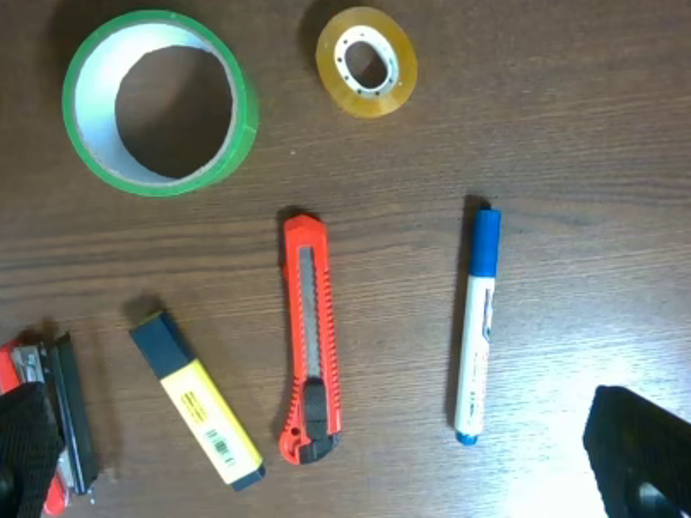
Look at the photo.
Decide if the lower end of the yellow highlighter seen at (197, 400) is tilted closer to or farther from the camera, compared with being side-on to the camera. Farther
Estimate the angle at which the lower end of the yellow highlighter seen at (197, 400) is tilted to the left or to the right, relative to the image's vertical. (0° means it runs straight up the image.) Right by 34°
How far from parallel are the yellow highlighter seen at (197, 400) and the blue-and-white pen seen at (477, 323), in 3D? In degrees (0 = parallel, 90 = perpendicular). 34°
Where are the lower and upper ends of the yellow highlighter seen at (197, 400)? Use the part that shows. (253, 485) and (143, 319)
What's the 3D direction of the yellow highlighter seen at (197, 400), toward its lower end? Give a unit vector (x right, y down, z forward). (0.50, 0.84, 0.23)
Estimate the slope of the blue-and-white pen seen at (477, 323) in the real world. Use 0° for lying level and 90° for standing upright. 1°
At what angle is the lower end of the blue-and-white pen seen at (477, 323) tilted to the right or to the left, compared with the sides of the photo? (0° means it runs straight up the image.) Left by 5°
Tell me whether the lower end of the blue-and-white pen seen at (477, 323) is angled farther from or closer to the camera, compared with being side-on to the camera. Farther
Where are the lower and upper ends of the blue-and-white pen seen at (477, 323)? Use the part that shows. (465, 444) and (488, 209)
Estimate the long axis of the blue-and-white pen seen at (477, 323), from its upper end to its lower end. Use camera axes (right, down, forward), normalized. (-0.06, 0.98, 0.20)
